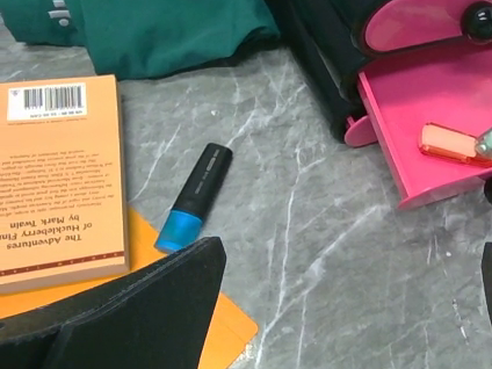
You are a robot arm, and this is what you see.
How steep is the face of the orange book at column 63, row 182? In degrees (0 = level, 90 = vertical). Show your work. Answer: Normal (right, down, forward): [-0.03, -0.45, -0.89]
Up: [-0.04, -0.46, -0.89]
Result: 1 degree
